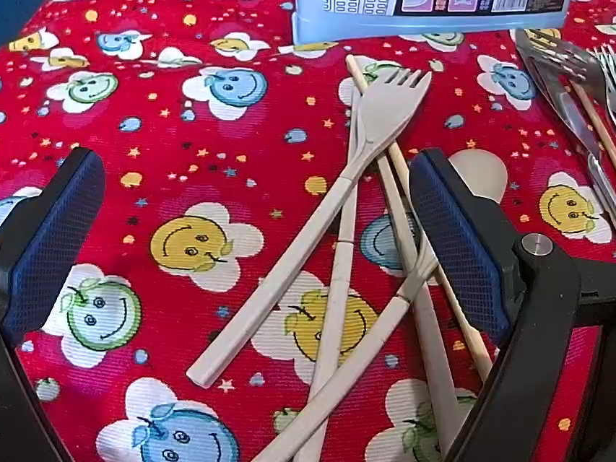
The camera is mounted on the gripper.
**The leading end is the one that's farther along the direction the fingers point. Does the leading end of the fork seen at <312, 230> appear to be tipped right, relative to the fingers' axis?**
yes

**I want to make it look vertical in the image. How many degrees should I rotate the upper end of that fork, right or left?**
turn it 34 degrees left

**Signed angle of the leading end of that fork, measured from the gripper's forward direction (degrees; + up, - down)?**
21

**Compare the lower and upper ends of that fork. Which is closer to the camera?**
lower

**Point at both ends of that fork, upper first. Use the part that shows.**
<412, 62> and <196, 384>

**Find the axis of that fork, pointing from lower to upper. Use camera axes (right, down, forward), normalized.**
(0.48, -0.75, 0.45)

